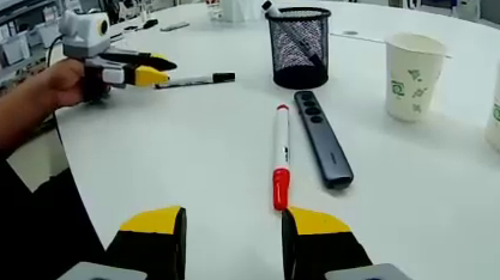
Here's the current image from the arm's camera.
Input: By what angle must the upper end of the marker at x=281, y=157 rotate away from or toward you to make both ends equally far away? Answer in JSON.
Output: {"turn": "toward", "degrees": 51}
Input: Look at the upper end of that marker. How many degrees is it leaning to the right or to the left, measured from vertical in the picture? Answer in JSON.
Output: {"direction": "right", "degrees": 1}
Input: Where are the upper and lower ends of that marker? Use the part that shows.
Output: x=281, y=104 and x=280, y=210
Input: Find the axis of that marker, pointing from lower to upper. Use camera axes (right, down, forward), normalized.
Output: x=0.10, y=-0.61, z=0.78
